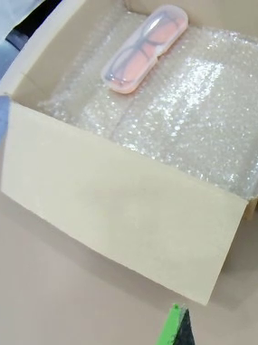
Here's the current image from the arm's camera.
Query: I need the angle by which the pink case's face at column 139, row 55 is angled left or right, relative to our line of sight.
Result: 7° left.
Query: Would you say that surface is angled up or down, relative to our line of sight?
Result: Up.
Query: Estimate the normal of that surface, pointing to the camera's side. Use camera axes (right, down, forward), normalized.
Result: [-0.16, -0.19, -0.97]
